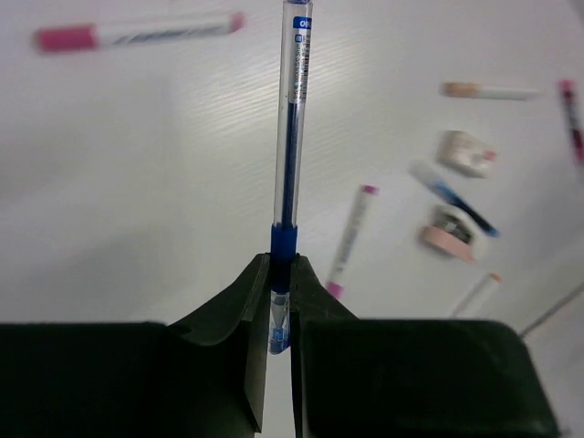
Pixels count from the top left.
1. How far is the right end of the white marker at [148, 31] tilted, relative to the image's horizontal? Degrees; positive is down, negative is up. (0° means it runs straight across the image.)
-6
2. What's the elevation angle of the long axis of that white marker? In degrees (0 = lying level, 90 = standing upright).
0 degrees.
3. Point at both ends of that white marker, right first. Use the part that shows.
[244, 20] and [37, 42]
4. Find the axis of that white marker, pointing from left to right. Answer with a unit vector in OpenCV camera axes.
[0.91, -0.28, 0.31]
